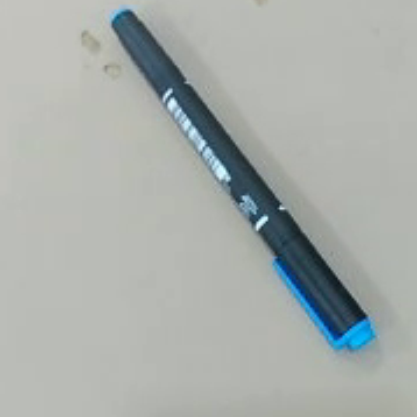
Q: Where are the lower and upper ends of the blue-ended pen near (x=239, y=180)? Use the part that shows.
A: (x=360, y=348) and (x=117, y=12)
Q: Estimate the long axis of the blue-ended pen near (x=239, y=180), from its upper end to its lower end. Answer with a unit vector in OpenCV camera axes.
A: (0.54, 0.77, -0.33)
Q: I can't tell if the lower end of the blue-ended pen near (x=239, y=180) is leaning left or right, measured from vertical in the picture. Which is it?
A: Right
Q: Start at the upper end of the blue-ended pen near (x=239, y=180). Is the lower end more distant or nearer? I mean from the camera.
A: Nearer
